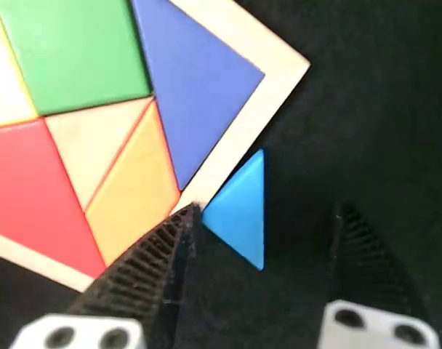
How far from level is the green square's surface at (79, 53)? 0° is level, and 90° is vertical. 0 deg
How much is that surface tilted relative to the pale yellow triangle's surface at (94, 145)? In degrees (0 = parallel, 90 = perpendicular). 1 deg
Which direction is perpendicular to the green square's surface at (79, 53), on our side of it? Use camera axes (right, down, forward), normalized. [-0.02, 0.37, -0.93]
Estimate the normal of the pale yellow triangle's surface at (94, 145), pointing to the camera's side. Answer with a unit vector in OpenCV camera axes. [-0.02, 0.36, -0.93]
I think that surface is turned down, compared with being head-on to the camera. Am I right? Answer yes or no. yes
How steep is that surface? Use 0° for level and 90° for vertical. 1 deg
